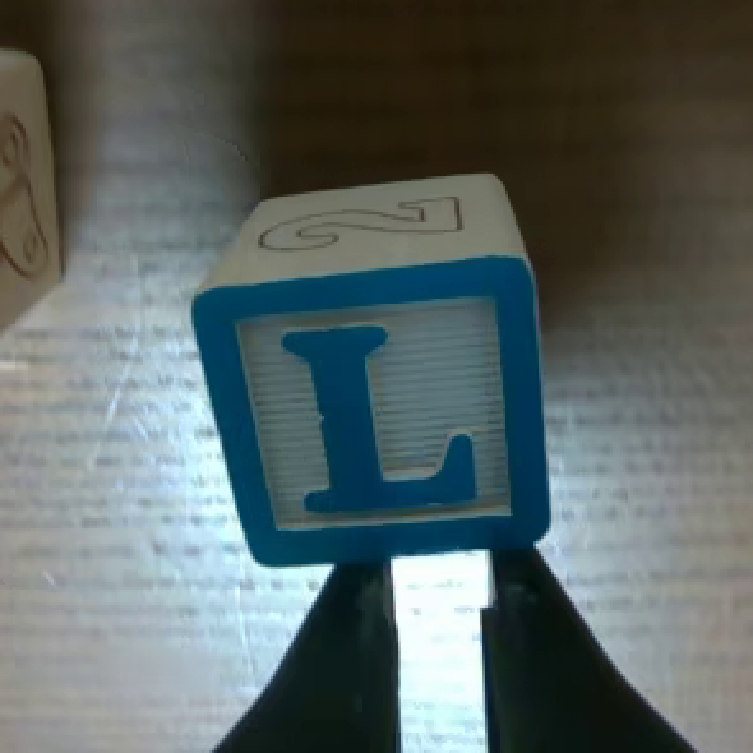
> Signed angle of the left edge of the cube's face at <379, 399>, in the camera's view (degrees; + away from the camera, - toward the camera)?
4
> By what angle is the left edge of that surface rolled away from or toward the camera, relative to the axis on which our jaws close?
1° away.
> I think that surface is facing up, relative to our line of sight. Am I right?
Nope.
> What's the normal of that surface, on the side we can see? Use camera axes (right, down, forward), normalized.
x=-0.06, y=0.44, z=-0.90
